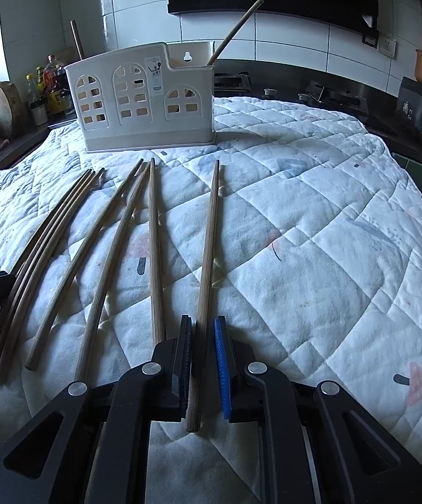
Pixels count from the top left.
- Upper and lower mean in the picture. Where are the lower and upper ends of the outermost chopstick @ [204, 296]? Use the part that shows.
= [190, 432] and [217, 160]
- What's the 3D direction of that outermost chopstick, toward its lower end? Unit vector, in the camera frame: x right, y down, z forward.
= x=-0.06, y=0.74, z=-0.67
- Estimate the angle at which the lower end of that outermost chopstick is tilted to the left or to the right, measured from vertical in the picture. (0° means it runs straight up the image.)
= to the left by 6°
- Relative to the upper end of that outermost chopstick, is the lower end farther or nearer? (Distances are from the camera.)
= nearer
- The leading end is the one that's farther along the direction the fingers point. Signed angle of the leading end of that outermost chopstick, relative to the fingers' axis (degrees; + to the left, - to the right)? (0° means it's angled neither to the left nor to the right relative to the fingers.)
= -7
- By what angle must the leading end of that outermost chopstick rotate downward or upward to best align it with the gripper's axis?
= turn it downward by 36°
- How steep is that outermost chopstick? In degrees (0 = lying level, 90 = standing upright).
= 0°
